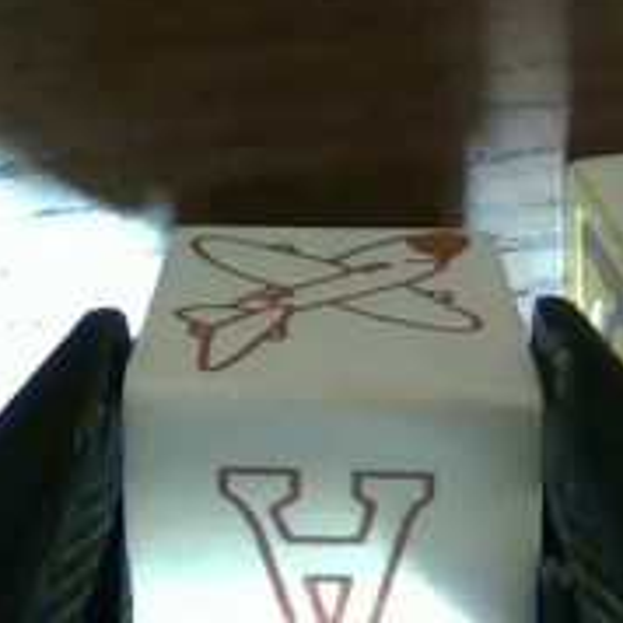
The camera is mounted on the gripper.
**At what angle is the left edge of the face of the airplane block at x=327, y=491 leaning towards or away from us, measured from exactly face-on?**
0 degrees

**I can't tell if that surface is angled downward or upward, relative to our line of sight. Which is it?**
down

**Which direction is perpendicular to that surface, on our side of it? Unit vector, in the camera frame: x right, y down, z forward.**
x=-0.01, y=0.40, z=-0.92

